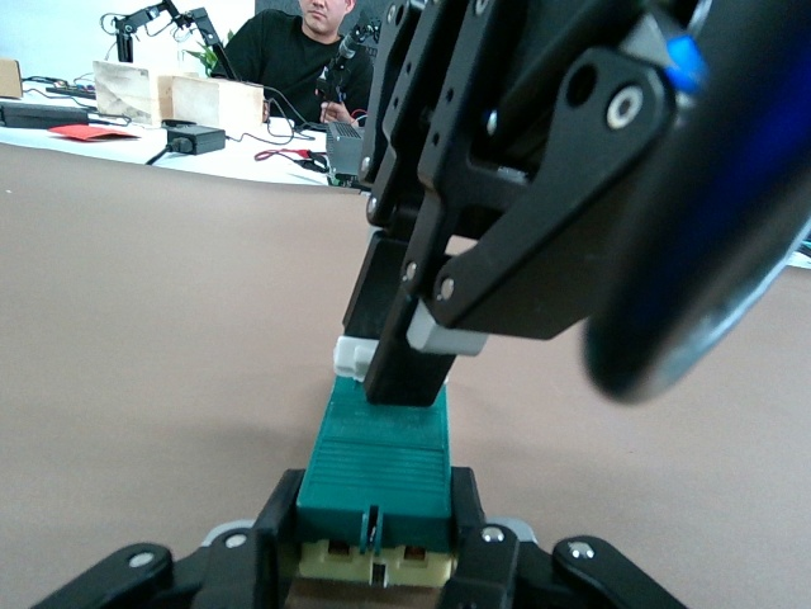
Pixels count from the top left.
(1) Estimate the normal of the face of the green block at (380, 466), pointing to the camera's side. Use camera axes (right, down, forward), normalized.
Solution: x=0.08, y=-0.90, z=-0.43
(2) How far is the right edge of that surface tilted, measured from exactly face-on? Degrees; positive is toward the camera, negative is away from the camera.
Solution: -4
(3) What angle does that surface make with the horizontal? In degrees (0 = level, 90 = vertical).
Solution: 4 deg
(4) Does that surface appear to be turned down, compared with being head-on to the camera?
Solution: no
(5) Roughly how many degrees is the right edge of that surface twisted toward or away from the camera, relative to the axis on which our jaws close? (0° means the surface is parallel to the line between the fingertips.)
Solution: away by 6 deg
